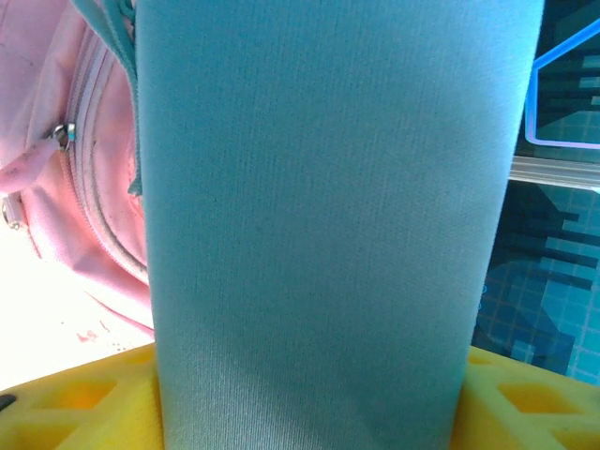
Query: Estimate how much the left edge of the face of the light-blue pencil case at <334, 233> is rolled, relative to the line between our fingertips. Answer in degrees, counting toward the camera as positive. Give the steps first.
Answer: Normal (right, down, forward): x=0.01, y=0.22, z=-0.98
Line between the fingertips: x=1.00, y=0.00, z=-0.02
Result: 2
